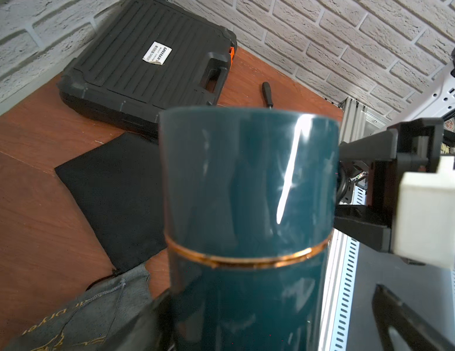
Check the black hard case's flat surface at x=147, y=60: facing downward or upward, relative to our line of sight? up
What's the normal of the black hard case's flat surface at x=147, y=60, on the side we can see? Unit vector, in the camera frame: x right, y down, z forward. (0.07, -0.36, -0.93)
